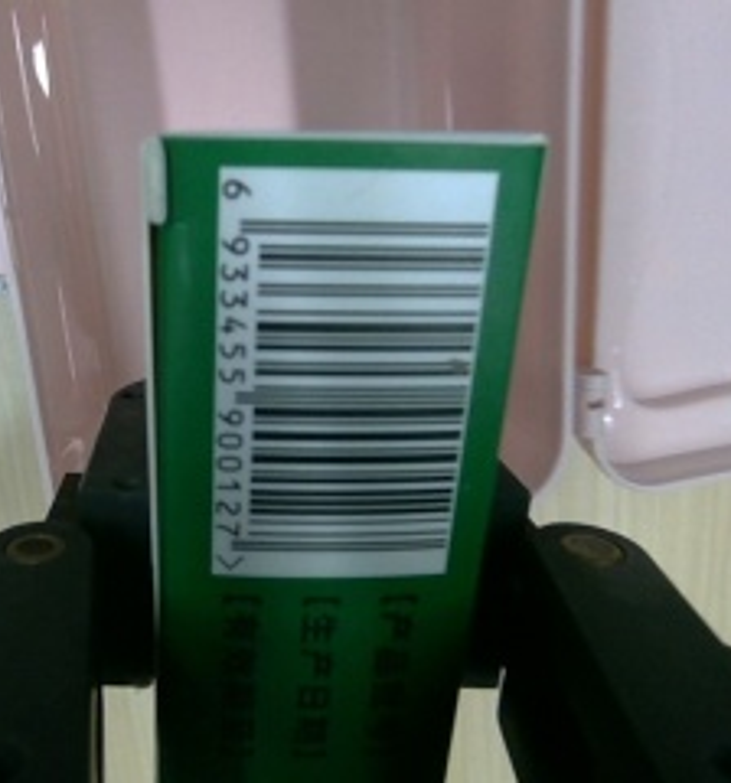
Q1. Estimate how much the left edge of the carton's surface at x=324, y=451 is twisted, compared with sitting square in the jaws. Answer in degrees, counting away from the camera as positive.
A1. -2

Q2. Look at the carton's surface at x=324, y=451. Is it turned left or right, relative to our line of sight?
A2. Right.

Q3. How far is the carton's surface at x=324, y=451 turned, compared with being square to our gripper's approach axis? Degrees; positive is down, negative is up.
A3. 0

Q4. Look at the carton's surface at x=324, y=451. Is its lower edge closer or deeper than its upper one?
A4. Deeper.

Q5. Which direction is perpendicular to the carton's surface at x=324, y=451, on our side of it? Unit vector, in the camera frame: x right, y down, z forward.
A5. [0.24, 0.31, -0.92]

